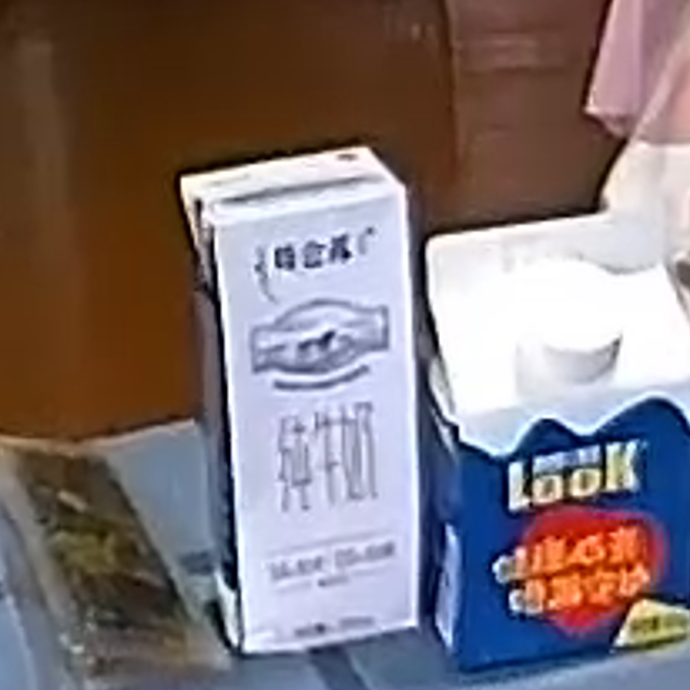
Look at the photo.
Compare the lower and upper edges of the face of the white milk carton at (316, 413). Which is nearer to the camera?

the upper edge

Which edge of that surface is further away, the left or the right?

the right edge

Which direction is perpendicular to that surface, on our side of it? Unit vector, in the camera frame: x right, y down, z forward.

(0.26, 0.36, -0.90)

